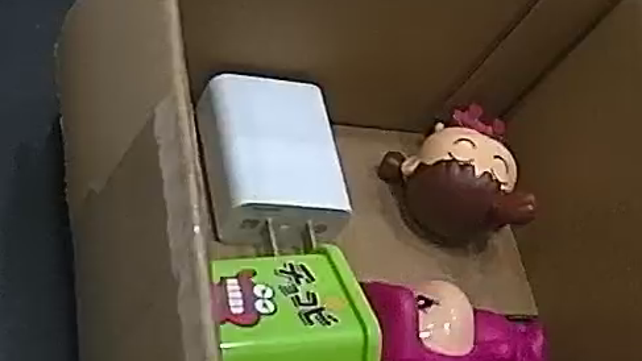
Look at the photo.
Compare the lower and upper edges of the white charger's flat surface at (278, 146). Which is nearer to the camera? the lower edge
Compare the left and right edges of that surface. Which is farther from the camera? the right edge
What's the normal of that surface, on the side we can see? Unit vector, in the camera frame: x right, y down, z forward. [0.38, -0.54, -0.75]
